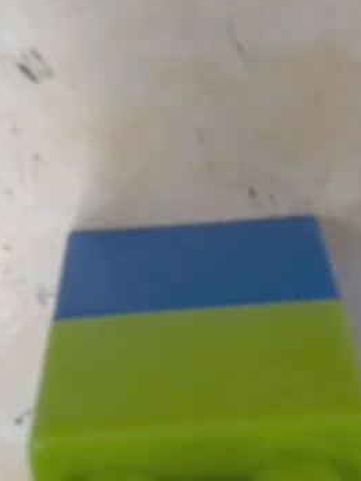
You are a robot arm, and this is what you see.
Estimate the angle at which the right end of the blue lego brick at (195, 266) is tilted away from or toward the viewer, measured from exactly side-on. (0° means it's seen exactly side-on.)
2° away
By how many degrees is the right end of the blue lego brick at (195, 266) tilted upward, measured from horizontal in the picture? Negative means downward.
5
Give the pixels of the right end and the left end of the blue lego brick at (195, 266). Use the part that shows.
(335, 254) and (53, 278)
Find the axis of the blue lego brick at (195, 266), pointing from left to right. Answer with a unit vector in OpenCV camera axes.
[1.00, -0.08, 0.02]
